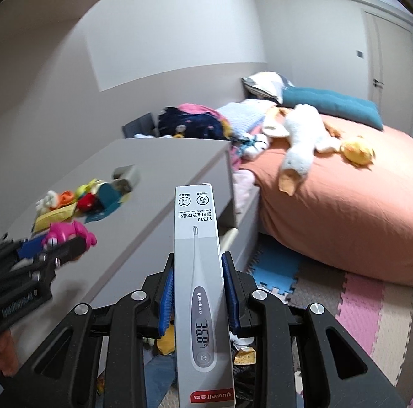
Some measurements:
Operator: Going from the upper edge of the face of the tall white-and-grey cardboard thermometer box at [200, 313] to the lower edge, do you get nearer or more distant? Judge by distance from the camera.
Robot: Nearer.
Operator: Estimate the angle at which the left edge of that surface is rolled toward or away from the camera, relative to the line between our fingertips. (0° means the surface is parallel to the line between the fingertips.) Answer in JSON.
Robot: {"direction": "away", "degrees": 3}
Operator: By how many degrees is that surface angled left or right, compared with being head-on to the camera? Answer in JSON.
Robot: {"direction": "left", "degrees": 2}
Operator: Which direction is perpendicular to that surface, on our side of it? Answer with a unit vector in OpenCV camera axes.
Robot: (-0.02, -0.66, -0.75)
